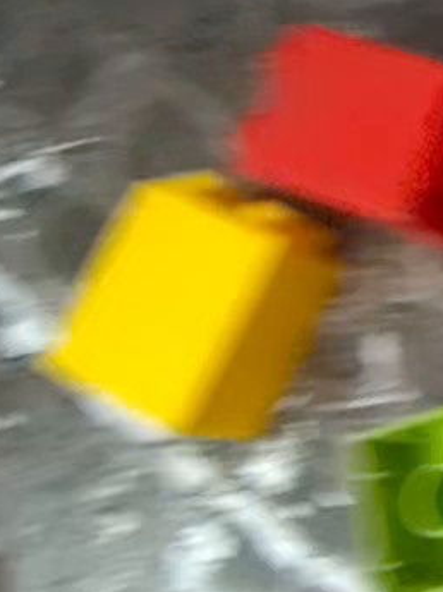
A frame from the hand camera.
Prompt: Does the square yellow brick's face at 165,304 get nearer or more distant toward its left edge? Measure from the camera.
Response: more distant

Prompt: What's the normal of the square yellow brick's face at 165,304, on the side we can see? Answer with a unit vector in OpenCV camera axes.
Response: (-0.48, -0.15, -0.87)

